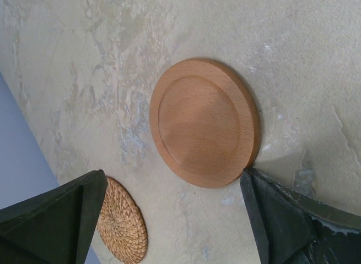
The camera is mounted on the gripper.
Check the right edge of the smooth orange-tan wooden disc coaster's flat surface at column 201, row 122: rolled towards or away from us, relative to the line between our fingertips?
Towards
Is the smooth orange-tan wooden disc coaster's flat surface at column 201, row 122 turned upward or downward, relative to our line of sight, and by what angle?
13 degrees down
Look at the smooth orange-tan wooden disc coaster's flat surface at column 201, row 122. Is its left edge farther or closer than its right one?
Farther
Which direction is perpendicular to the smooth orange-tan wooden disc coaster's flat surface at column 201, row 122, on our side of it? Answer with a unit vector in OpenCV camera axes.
x=-0.65, y=0.22, z=-0.73
